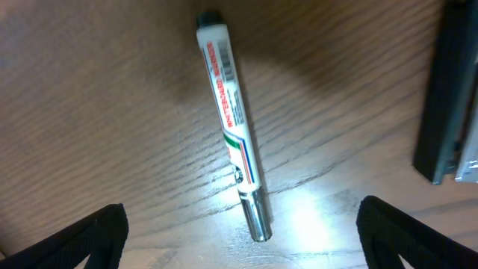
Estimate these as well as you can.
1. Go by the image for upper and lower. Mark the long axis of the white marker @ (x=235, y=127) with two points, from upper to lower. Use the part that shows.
(x=207, y=11) and (x=263, y=241)
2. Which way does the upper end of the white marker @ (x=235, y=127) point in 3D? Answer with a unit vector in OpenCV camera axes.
(-0.22, -0.92, -0.31)
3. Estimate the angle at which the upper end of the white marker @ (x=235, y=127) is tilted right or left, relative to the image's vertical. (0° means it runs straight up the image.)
13 deg left.
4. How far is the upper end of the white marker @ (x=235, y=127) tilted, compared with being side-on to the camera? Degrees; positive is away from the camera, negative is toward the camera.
-20
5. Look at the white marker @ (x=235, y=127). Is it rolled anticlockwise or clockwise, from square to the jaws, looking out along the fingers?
Anticlockwise.
